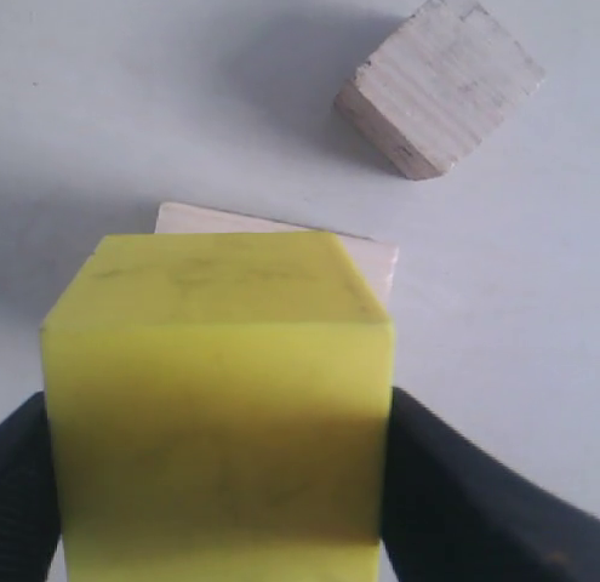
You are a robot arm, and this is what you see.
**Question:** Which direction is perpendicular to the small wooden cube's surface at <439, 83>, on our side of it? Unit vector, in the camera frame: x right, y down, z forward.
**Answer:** (0.03, 0.09, -1.00)

